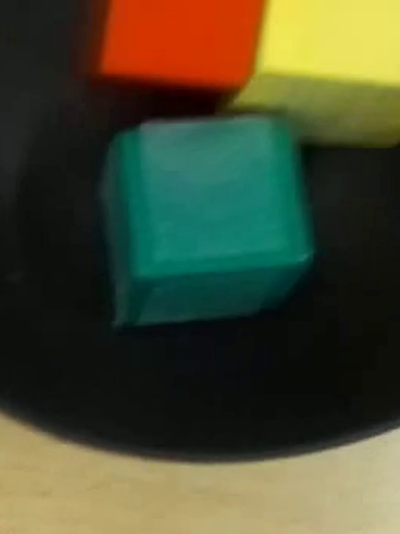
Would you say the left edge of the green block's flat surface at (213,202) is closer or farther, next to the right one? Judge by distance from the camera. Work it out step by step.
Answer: Normal (right, down, forward): (0.22, -0.25, -0.94)
Result: Closer
